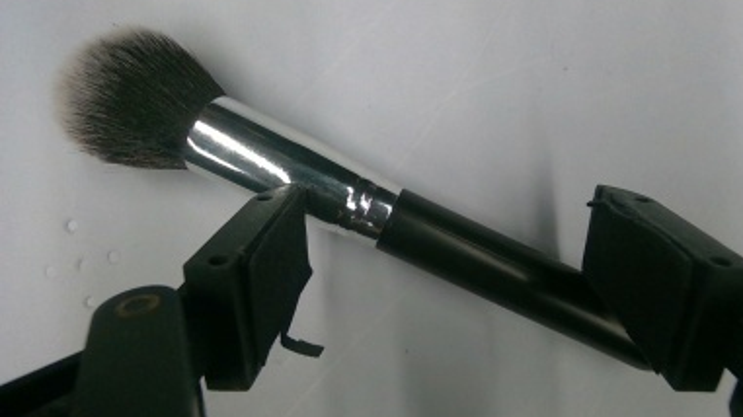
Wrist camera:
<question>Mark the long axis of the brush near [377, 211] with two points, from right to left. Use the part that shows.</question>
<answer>[655, 346] and [71, 62]</answer>
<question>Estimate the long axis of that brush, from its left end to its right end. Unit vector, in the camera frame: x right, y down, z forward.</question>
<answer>[0.89, 0.44, -0.09]</answer>
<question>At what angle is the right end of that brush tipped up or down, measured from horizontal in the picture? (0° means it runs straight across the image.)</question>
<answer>Down by 26 degrees.</answer>
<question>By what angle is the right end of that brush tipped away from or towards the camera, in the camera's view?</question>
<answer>Towards by 7 degrees.</answer>
